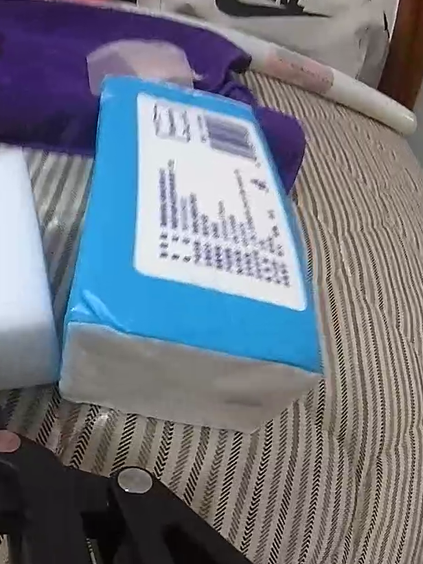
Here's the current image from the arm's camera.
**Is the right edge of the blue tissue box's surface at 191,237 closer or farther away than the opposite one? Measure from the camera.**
Farther away.

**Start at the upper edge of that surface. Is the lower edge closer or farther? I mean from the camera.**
Closer.

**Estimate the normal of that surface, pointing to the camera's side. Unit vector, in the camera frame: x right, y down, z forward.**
[0.36, -0.60, -0.72]

